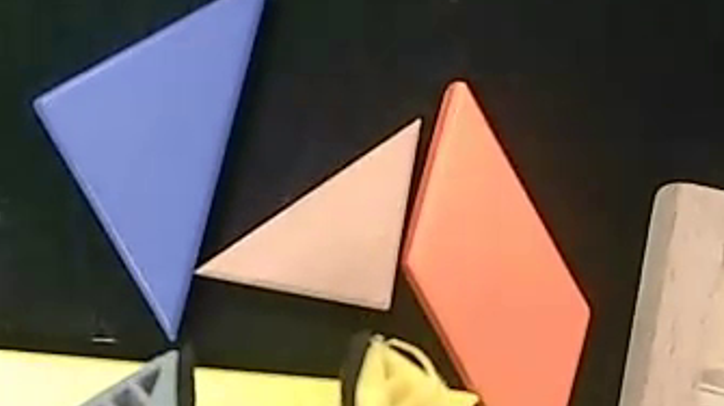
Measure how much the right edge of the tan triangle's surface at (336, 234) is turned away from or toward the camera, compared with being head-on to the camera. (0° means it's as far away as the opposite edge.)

away by 12 degrees

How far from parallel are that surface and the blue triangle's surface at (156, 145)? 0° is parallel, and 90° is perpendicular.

3 degrees

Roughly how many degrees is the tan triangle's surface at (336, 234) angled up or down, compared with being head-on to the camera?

up by 1 degree

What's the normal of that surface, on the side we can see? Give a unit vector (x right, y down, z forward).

(0.23, -0.05, -0.97)

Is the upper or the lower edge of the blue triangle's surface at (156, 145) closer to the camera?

lower

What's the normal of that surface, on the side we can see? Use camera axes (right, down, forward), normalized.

(0.20, -0.10, -0.98)

